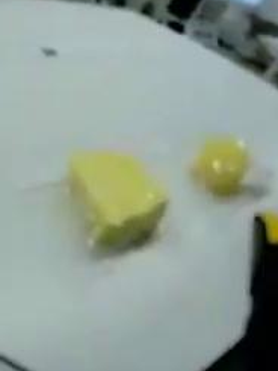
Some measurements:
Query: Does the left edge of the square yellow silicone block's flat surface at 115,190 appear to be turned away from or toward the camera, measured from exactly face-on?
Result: toward the camera
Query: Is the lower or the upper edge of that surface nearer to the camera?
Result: the lower edge
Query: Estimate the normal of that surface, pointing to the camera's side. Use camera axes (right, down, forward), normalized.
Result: (0.33, -0.69, -0.64)
